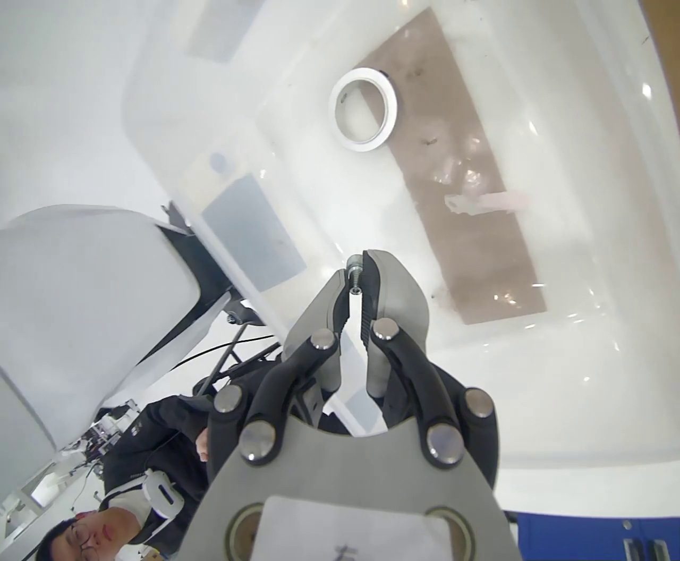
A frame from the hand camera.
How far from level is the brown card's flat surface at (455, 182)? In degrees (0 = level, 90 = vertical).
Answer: 1°.
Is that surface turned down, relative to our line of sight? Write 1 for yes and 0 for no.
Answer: 1
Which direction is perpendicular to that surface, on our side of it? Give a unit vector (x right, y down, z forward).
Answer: [-0.41, 0.47, -0.78]
